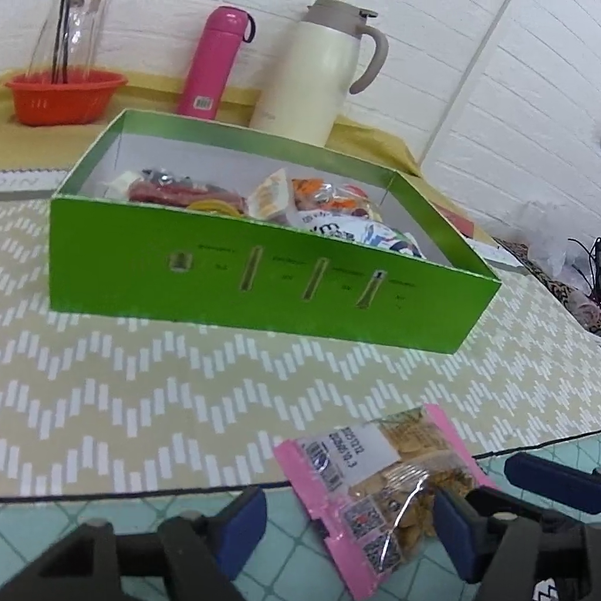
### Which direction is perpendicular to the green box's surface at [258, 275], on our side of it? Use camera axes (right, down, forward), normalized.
[0.18, 0.61, -0.77]

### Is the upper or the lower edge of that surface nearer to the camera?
The upper edge

